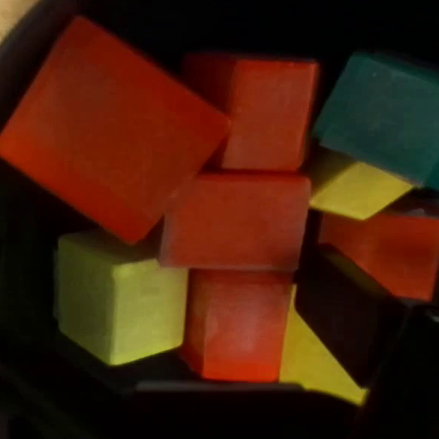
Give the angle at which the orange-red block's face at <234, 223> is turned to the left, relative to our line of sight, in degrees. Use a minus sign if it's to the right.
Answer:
-20
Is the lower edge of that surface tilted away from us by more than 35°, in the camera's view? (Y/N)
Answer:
N
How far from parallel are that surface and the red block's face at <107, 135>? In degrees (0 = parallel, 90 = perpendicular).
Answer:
1°
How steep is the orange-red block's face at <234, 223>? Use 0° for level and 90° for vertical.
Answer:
3°
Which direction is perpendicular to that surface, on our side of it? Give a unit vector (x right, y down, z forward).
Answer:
(0.30, 0.31, -0.90)
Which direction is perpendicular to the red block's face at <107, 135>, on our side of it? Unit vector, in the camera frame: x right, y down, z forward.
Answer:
(0.29, 0.30, -0.91)
